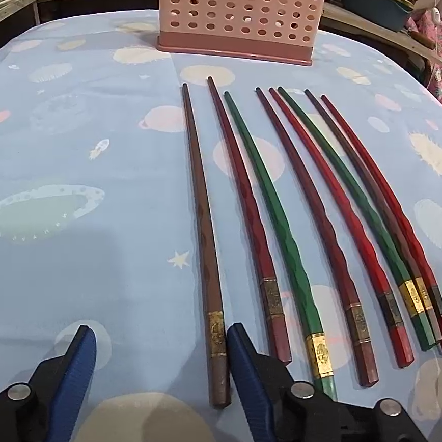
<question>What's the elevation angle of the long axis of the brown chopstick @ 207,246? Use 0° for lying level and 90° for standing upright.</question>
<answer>0 degrees.</answer>
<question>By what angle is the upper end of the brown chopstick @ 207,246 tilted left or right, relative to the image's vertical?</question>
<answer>Left by 6 degrees.</answer>
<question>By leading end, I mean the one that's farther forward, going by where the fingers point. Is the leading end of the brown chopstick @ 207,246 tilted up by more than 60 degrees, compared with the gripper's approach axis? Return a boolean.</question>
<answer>False</answer>
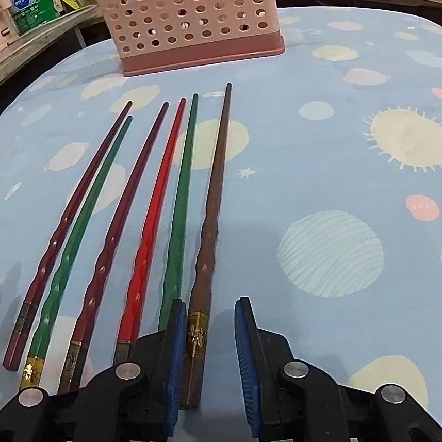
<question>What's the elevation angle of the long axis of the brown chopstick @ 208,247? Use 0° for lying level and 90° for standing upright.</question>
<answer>1 degree.</answer>
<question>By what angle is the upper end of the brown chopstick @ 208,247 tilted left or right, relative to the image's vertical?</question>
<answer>Right by 7 degrees.</answer>
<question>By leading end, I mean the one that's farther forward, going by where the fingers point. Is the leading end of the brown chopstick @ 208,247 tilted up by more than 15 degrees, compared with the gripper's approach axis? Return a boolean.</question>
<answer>True</answer>
